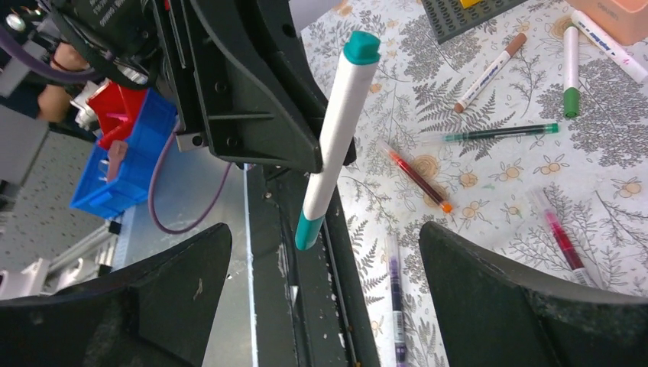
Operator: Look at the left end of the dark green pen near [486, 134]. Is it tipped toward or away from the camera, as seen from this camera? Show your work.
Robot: Ends: left [423, 140]; right [558, 127]
Axis, right to left (right, down, forward): [-0.81, 0.02, 0.59]
Result: Away from the camera.
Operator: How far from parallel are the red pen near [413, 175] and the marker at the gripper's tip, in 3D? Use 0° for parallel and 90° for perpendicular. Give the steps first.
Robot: Ends: left [378, 140]; right [451, 211]
Axis, right to left (right, down, forward): [-0.42, -0.60, 0.68]
Other ends: upper [367, 33]; lower [302, 250]
Other axis, lower to upper: [0.21, -0.68, -0.70]
Result: 81°.
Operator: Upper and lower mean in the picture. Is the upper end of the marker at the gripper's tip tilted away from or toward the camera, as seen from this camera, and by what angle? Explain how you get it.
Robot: Ends: upper [367, 33]; lower [302, 250]
Axis, lower to upper (right, down, forward): [0.21, -0.68, -0.70]
Result: 43° toward the camera.
